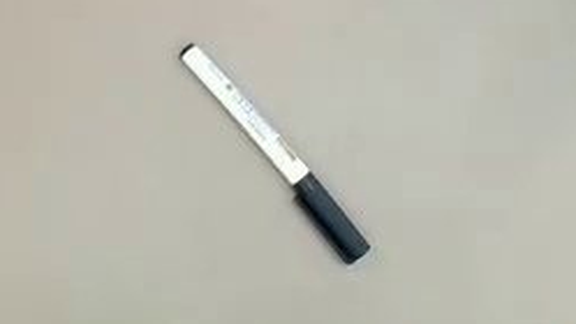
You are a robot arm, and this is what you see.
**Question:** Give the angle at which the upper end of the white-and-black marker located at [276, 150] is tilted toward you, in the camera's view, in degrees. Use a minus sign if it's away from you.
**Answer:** -3

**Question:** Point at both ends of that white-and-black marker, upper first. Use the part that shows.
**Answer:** [185, 47] and [361, 257]

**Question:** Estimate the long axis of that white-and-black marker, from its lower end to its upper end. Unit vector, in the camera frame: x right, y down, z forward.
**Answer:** [-0.63, -0.77, 0.04]

